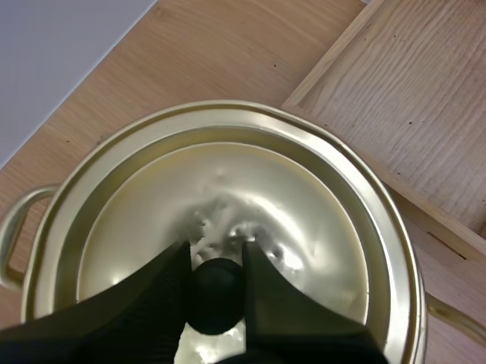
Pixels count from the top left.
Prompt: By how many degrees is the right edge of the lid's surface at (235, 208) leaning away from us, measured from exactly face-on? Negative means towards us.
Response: -3

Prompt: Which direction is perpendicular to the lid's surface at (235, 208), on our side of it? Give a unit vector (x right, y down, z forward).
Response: (-0.04, -0.10, -0.99)

